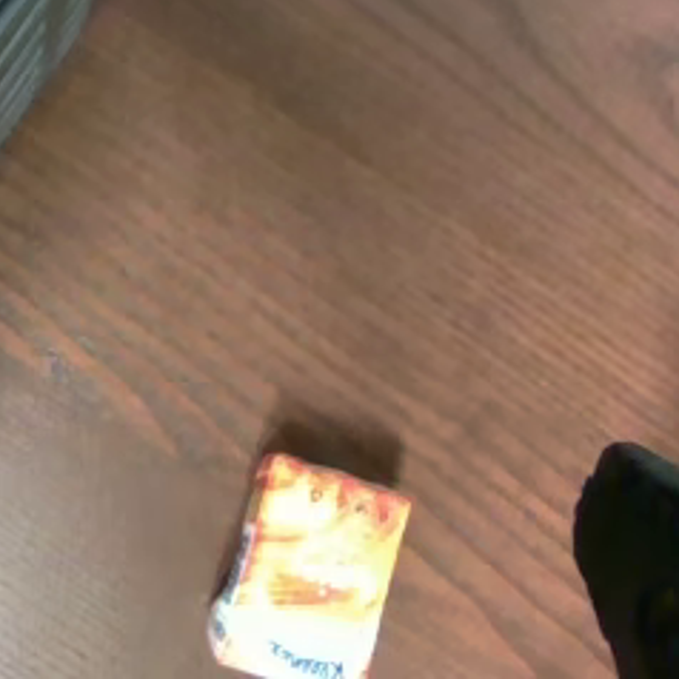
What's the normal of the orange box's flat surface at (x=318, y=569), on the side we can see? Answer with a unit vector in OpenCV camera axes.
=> x=0.26, y=-0.02, z=-0.97
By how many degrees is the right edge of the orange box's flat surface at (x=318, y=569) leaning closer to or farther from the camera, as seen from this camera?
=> 14 deg farther from the camera.
